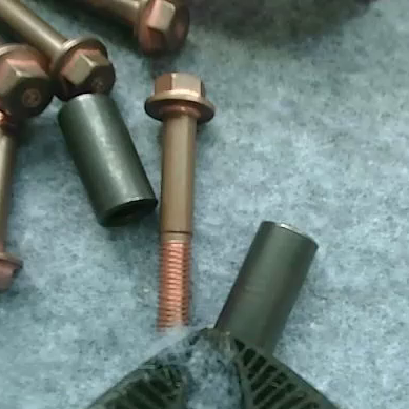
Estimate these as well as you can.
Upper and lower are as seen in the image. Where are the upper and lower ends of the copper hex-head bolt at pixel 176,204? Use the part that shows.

181,73 and 171,328

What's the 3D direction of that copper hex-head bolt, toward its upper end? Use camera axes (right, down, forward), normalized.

x=0.04, y=-0.98, z=0.17

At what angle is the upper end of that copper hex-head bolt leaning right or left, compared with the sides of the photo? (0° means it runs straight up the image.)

2° right

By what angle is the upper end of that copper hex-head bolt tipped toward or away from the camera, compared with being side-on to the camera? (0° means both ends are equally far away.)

11° away

